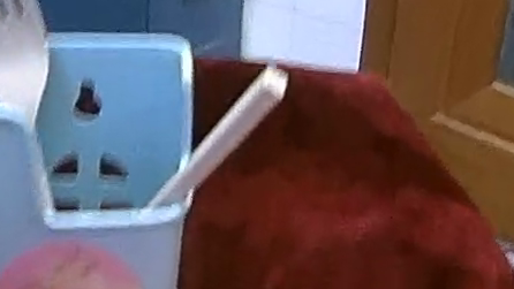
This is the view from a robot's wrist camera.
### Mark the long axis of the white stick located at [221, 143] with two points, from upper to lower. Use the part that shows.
[284, 71] and [155, 213]

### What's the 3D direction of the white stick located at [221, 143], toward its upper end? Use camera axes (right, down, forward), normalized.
x=0.57, y=-0.57, z=-0.59

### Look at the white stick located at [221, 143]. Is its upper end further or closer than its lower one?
Closer

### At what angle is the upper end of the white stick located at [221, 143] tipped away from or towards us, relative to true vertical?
18 deg towards

